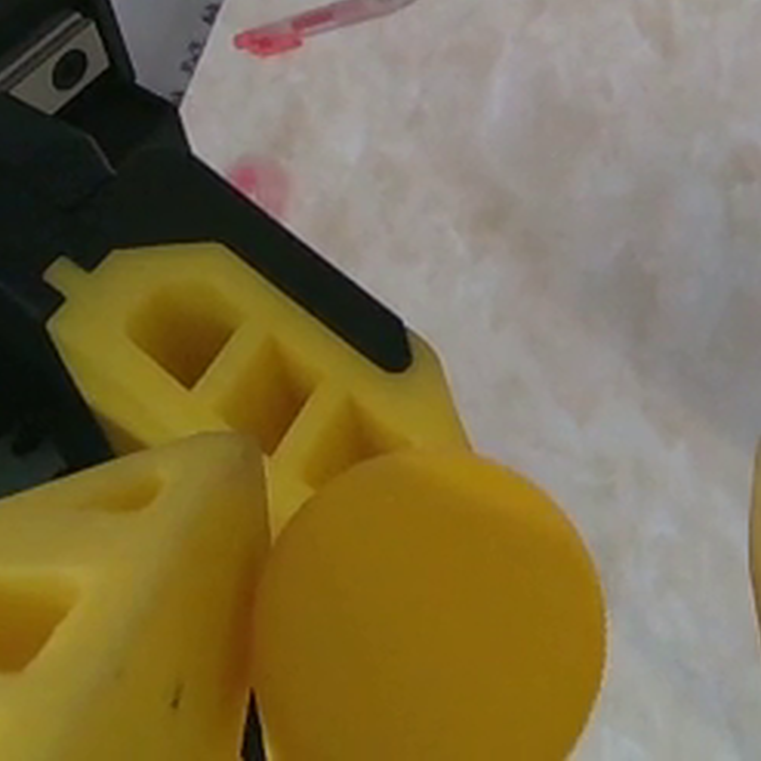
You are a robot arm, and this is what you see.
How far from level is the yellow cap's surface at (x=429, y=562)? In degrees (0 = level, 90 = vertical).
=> 54 degrees
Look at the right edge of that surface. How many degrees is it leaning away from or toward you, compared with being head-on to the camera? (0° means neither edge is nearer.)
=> away from me by 3 degrees
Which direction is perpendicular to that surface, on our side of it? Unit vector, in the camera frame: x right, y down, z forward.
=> x=0.01, y=-0.25, z=-0.97
